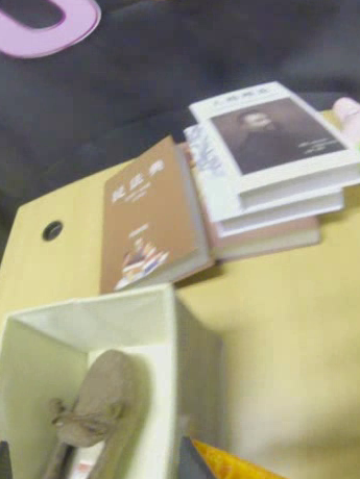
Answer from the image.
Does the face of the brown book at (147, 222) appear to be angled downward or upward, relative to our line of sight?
upward
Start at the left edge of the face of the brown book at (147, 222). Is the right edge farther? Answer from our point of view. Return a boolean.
false
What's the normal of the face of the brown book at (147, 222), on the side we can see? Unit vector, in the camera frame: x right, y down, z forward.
(-0.61, -0.49, -0.62)
